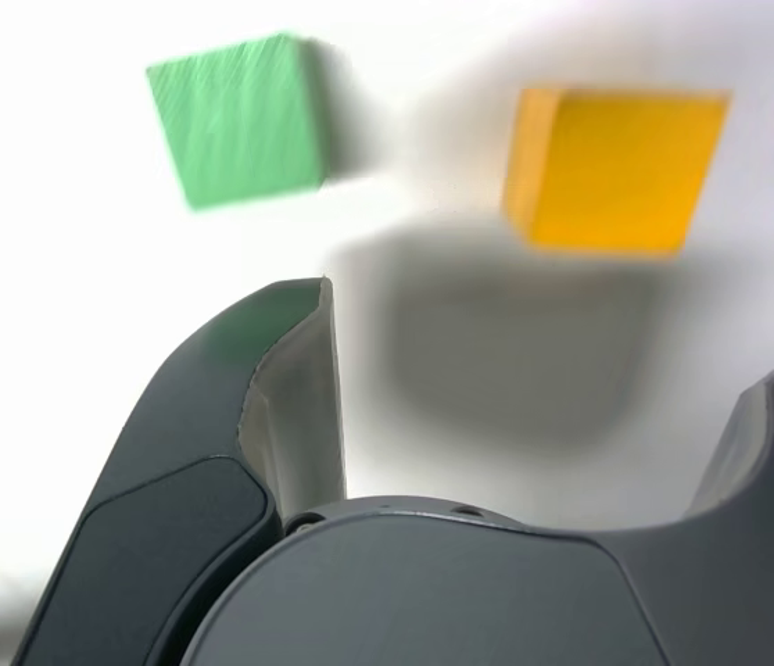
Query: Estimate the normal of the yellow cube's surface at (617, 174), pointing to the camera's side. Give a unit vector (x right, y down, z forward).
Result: (0.00, 0.45, -0.89)
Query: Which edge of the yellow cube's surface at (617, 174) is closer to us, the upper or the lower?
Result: the upper edge
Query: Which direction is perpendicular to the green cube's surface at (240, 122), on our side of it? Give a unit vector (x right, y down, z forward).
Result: (0.01, 0.42, -0.91)
